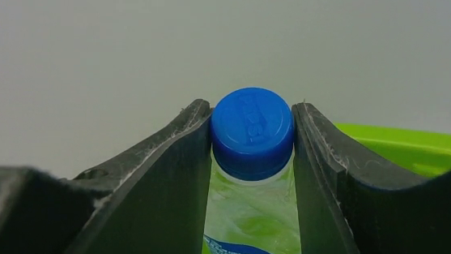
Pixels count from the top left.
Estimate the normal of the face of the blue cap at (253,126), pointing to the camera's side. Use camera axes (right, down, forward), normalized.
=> [-0.08, -0.49, -0.87]
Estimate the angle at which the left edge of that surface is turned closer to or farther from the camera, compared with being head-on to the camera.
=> Farther by 1°.
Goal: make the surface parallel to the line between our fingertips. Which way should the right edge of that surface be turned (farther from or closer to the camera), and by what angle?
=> 0°.
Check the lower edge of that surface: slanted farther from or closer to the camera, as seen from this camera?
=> Closer.
